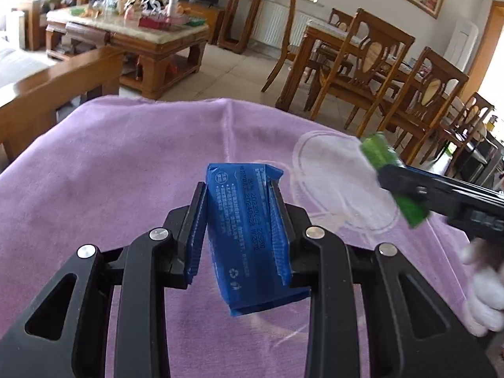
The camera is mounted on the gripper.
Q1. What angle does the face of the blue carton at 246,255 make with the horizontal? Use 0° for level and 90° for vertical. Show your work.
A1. Normal (right, down, forward): (0.09, -0.30, -0.95)
Up: (0.30, -0.63, -0.72)
Result: 27°.

